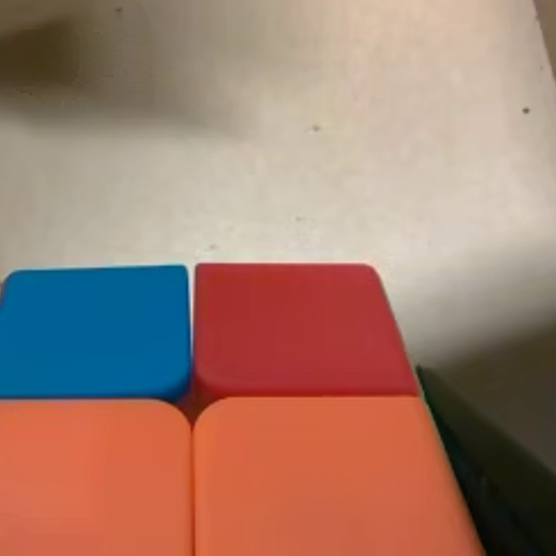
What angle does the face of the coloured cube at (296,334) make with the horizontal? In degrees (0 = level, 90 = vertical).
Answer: 63 degrees
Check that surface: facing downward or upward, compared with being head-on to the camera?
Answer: Upward
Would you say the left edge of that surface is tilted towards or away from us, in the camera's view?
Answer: Towards us
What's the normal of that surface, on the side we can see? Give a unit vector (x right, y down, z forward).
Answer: [0.09, -0.76, -0.64]
